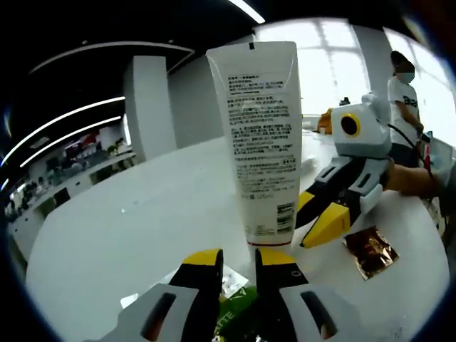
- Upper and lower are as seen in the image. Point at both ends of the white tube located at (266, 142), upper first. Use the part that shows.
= (243, 41) and (276, 247)
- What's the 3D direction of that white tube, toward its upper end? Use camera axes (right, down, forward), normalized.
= x=-0.22, y=-0.92, z=-0.33
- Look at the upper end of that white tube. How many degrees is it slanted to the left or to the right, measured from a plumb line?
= 4 degrees to the left
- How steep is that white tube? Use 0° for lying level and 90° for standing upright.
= 86 degrees
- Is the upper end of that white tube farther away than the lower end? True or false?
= false
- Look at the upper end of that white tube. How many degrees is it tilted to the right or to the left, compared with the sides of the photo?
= 9 degrees to the left
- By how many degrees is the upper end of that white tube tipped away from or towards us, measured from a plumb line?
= 2 degrees towards us
